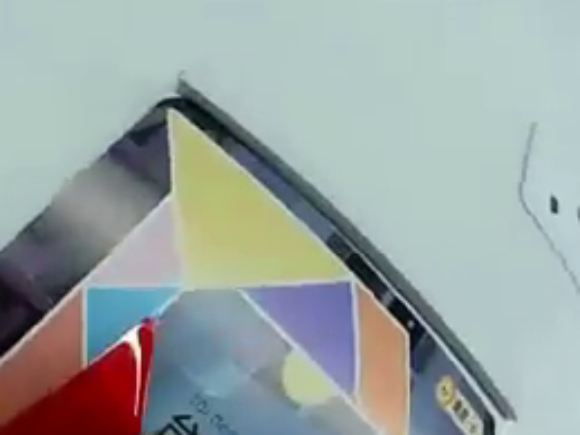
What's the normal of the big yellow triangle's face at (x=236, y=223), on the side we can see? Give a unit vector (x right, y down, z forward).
x=0.36, y=-0.33, z=-0.88

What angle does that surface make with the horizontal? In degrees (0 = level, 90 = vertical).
4°

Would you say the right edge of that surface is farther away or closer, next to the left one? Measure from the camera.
farther away

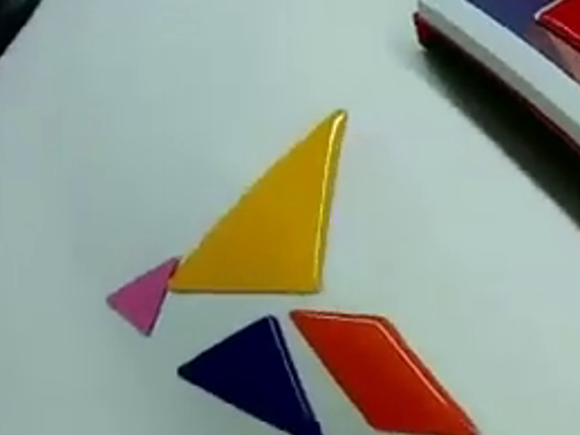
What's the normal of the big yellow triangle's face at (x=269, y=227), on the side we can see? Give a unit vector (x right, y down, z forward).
x=-0.44, y=-0.31, z=-0.84

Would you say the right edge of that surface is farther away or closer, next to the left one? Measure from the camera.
closer

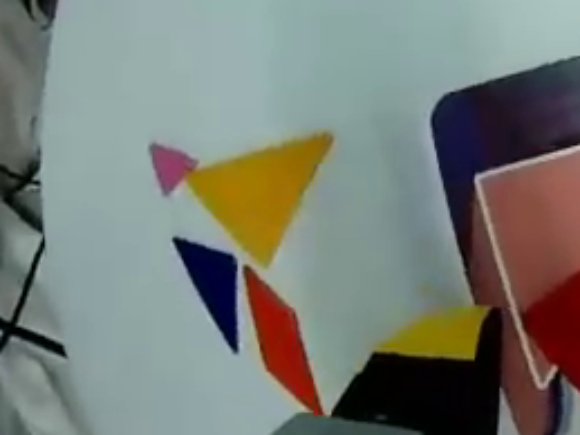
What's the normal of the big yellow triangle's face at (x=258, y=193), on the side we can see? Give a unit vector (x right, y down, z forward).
x=-0.57, y=-0.02, z=-0.82

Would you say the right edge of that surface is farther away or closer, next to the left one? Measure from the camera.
closer

